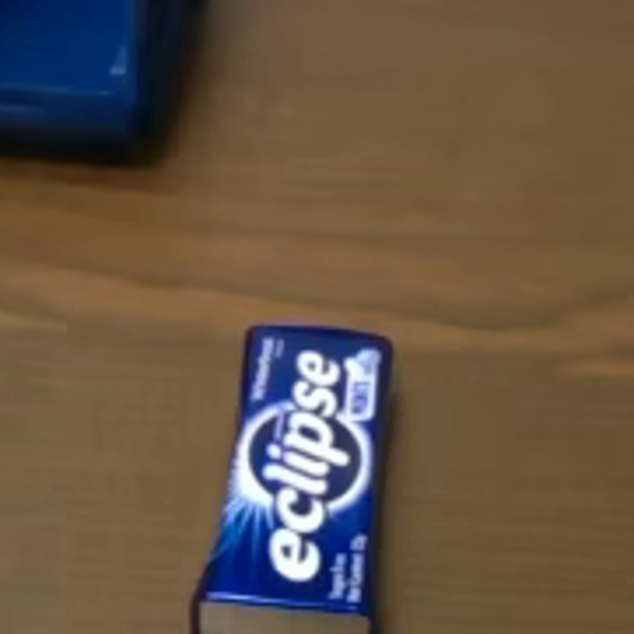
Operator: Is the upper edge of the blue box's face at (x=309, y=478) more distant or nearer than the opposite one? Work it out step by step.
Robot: Normal (right, down, forward): (0.11, -0.67, -0.74)
Result: More distant.
